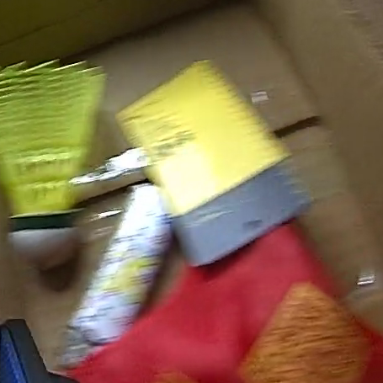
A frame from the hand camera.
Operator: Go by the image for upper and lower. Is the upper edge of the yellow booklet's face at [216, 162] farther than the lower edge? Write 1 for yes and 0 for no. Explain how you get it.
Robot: Normal (right, down, forward): [-0.24, -0.61, -0.76]
Result: 1
